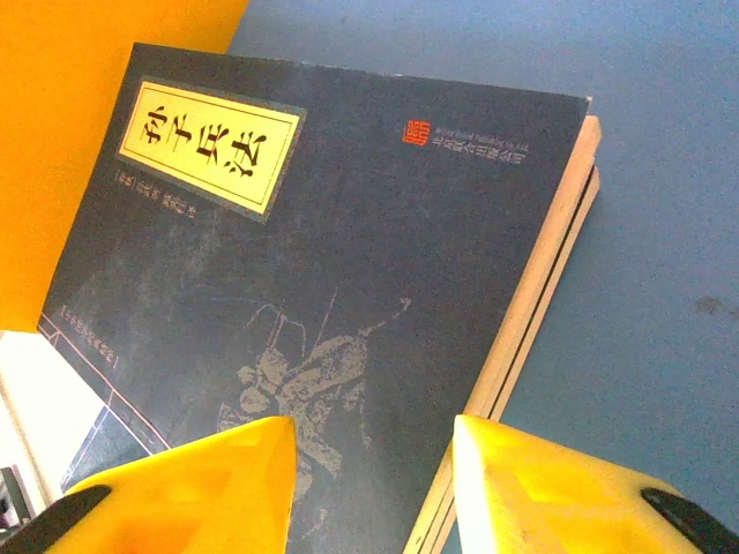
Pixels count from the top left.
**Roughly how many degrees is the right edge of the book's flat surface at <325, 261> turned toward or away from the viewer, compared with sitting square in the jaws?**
32 deg toward the viewer

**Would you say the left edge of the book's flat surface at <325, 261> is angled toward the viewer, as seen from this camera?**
no

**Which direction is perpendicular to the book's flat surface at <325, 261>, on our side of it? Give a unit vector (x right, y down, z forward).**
x=-0.53, y=-0.15, z=-0.84

